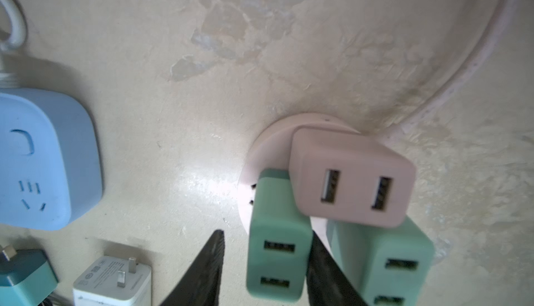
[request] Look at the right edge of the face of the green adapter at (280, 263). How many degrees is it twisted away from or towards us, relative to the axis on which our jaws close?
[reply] towards by 5°
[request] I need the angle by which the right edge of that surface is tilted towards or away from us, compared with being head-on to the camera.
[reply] towards by 1°
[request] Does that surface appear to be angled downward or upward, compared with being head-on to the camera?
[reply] down
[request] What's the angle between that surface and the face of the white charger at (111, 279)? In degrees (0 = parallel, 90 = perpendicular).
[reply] 89°
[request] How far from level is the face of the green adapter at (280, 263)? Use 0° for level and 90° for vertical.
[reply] 1°
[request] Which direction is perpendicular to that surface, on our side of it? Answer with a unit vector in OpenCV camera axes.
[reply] (-0.06, 0.33, -0.94)
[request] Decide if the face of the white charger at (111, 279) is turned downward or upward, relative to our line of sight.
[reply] up
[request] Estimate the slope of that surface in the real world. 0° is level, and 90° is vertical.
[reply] 90°
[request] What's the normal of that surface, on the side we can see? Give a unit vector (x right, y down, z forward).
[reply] (0.18, -0.92, -0.36)
